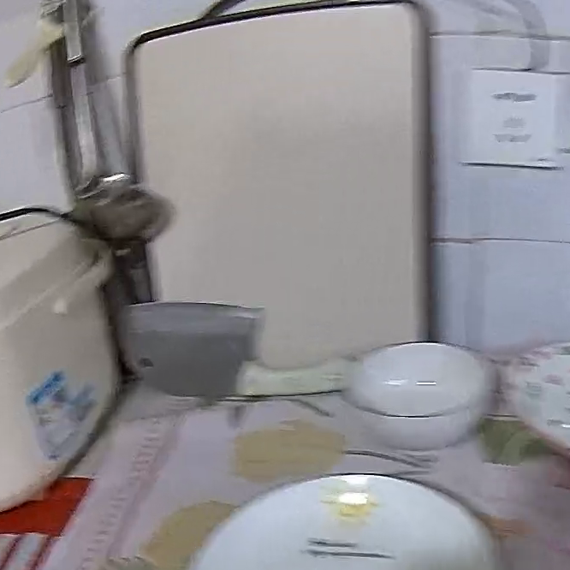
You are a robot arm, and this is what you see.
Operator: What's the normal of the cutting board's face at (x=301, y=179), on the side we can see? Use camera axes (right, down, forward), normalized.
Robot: (-0.26, 0.26, -0.93)
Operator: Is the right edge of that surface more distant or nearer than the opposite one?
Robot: nearer
